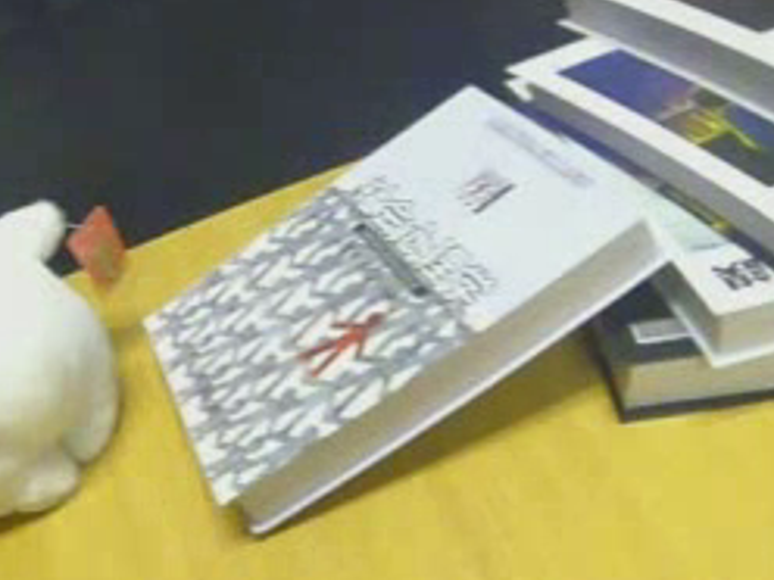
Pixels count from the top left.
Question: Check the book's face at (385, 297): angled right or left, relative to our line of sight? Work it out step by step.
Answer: Normal (right, down, forward): [-0.46, -0.63, -0.62]
Result: left

